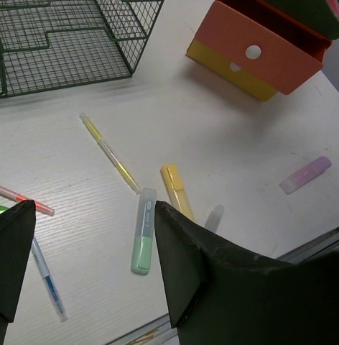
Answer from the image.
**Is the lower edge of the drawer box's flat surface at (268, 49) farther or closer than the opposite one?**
farther

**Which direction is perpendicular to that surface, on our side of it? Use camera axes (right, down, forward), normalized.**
x=-0.38, y=0.72, z=-0.58

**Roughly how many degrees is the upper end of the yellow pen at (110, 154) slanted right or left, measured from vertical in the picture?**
36° left

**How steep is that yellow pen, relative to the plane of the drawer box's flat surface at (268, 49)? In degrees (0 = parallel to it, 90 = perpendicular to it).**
23°

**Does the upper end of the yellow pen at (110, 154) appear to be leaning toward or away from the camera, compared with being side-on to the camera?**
away

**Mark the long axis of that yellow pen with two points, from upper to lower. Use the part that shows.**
(80, 114) and (139, 193)

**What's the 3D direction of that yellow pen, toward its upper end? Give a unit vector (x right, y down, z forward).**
x=-0.60, y=-0.79, z=0.09

